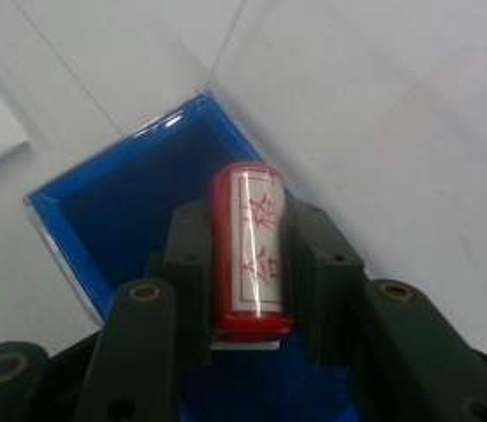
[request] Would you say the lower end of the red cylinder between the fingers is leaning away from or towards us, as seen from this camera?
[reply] Towards us
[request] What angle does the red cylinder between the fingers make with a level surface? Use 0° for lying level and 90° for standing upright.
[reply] 2 degrees
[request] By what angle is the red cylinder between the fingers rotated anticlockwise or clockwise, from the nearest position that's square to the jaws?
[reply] 3 degrees clockwise
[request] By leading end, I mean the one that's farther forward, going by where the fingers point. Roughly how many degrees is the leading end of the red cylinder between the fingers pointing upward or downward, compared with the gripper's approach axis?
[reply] 51 degrees upward
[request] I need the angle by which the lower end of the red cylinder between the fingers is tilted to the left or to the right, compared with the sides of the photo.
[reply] 1 degree to the left
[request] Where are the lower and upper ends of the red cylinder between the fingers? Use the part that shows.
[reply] (248, 342) and (250, 162)
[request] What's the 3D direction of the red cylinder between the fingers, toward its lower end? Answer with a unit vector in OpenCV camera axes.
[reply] [-0.01, 0.93, -0.36]
